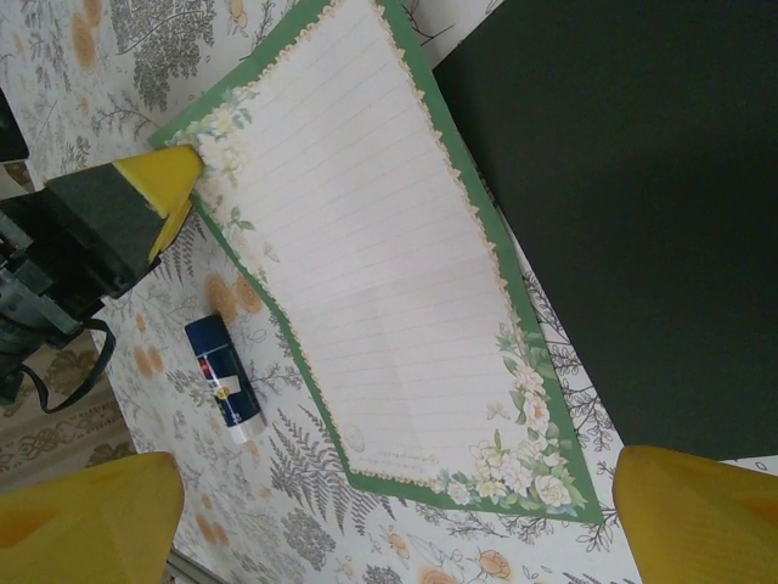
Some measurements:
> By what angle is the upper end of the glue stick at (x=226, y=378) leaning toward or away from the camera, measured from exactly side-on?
toward by 4 deg
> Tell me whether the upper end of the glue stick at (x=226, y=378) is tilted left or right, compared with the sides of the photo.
left
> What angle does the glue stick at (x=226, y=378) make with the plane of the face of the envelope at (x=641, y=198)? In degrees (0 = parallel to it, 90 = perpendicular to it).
1 deg
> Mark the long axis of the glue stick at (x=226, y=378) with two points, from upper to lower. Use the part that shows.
(x=200, y=319) and (x=252, y=437)
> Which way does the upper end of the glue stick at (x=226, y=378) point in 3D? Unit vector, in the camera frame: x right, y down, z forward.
x=-0.39, y=-0.92, z=-0.04
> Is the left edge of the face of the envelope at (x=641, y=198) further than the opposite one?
yes
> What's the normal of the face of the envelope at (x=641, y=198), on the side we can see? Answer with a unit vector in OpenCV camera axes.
x=-0.64, y=0.29, z=-0.71
